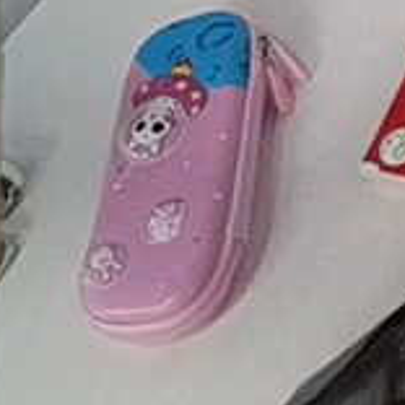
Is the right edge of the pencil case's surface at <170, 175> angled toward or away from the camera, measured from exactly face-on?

Toward

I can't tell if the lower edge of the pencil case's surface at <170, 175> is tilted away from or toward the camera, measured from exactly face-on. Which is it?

Toward

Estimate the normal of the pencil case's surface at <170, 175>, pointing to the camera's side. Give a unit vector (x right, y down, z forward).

(-0.41, -0.52, -0.75)

